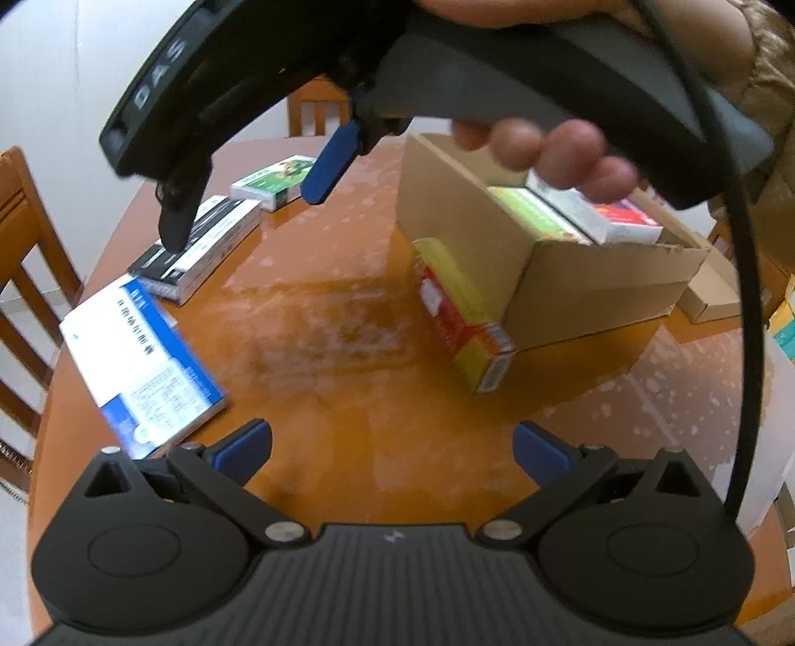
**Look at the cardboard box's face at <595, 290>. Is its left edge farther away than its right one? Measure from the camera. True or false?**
False

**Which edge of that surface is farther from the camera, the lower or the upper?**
Lower

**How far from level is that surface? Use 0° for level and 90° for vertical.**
85°

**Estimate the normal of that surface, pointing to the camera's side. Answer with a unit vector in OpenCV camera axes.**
(0.28, 0.74, -0.62)

